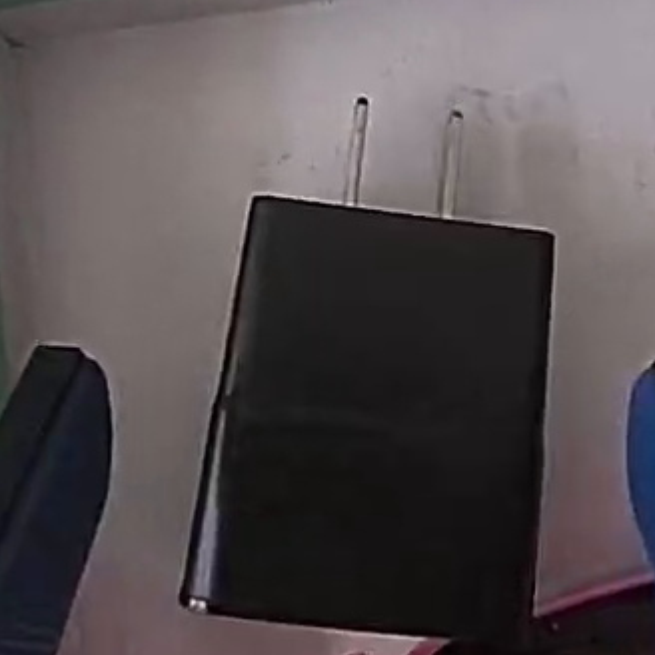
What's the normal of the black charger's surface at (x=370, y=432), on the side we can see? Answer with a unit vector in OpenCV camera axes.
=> (0.07, -0.06, -1.00)
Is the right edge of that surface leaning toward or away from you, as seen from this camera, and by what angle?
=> Away from me by 6 degrees
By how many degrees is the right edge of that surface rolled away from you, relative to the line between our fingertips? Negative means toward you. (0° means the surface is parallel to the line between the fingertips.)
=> 4
